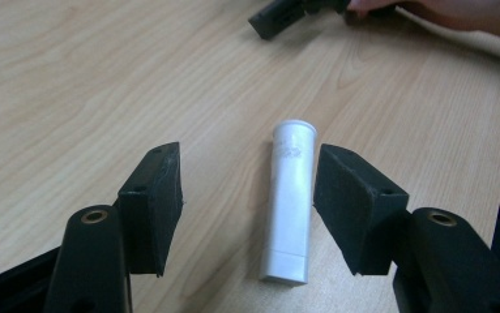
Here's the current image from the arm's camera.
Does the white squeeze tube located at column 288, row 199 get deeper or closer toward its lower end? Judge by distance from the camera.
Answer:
Closer.
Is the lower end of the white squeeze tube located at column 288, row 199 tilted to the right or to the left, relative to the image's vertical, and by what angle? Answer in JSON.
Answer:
{"direction": "left", "degrees": 3}
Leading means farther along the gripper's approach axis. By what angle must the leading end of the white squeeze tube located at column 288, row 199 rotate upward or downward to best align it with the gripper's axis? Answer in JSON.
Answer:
{"turn": "down", "degrees": 43}
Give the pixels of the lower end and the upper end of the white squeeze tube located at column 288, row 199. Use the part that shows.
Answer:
column 283, row 283 and column 293, row 120
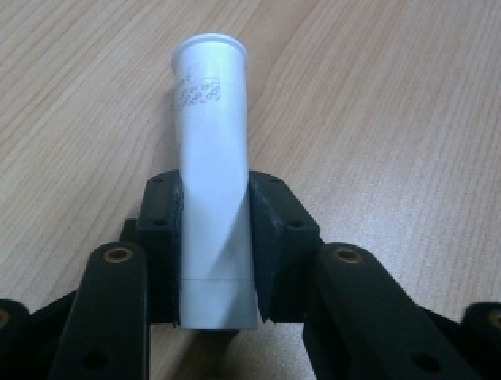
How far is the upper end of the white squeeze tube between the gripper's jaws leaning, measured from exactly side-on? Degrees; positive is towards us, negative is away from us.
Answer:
-12
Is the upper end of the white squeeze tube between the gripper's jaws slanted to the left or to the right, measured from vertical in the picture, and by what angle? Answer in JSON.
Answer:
{"direction": "left", "degrees": 2}
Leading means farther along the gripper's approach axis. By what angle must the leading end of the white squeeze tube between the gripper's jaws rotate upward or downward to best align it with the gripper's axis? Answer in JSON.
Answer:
{"turn": "down", "degrees": 63}
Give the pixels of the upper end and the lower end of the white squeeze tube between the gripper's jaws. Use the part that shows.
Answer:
column 208, row 34 and column 219, row 329
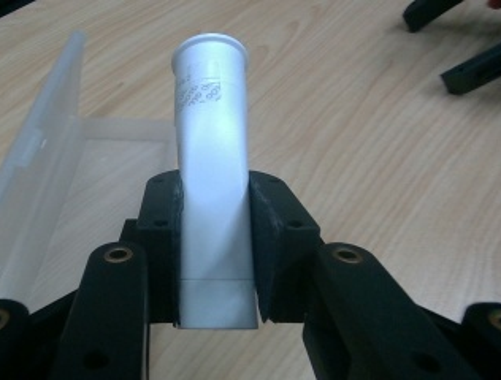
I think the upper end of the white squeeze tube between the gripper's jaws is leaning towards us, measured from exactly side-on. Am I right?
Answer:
No.
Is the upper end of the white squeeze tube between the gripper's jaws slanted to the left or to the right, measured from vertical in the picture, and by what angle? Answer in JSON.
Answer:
{"direction": "none", "degrees": 0}
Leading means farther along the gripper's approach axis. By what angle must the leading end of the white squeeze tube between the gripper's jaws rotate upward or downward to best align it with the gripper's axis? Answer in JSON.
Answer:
{"turn": "down", "degrees": 56}
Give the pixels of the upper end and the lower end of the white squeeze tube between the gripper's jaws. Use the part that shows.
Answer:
column 214, row 33 and column 216, row 329
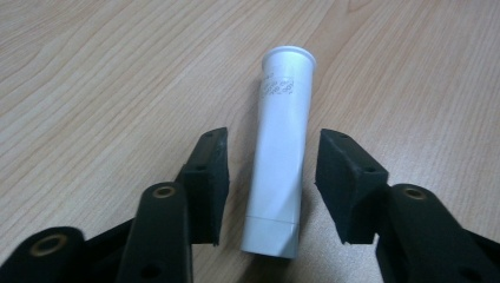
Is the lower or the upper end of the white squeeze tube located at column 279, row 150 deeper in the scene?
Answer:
The upper end.
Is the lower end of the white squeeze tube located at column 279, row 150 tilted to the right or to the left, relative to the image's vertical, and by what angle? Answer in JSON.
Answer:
{"direction": "left", "degrees": 6}
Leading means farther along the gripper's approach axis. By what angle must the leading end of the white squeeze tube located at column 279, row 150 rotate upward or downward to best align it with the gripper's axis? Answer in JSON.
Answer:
{"turn": "down", "degrees": 51}
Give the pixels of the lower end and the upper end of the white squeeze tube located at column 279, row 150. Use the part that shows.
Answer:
column 267, row 255 and column 291, row 46
